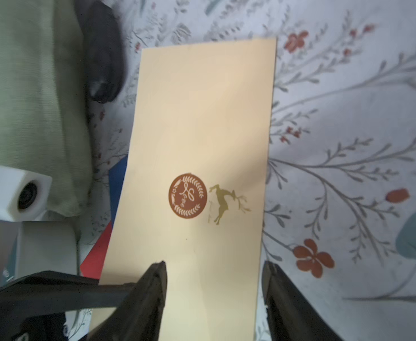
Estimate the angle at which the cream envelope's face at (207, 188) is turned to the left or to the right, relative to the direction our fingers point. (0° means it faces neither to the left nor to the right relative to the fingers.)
Left by 20 degrees

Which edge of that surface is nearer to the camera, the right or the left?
Right

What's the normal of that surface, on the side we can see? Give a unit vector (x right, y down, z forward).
x=-0.32, y=-0.12, z=-0.94

